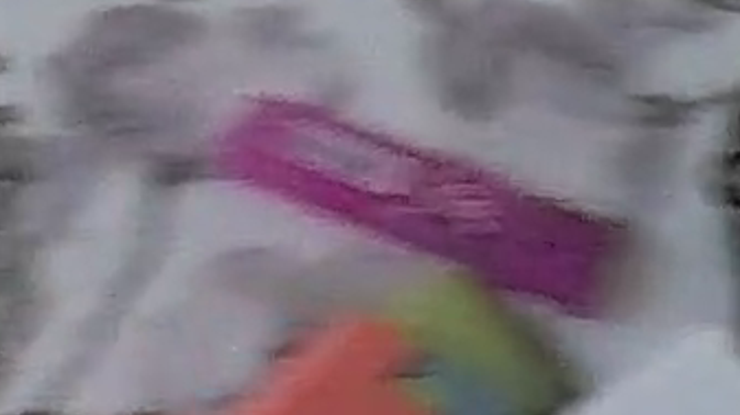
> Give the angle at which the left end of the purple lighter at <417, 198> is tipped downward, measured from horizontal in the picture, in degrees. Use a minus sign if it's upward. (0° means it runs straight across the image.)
-21
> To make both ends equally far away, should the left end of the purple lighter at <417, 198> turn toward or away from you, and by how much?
turn it 16 degrees toward me
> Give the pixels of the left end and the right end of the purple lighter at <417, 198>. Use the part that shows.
<227, 124> and <607, 273>
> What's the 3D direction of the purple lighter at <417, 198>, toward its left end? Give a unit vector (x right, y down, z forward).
(-0.89, -0.35, 0.30)
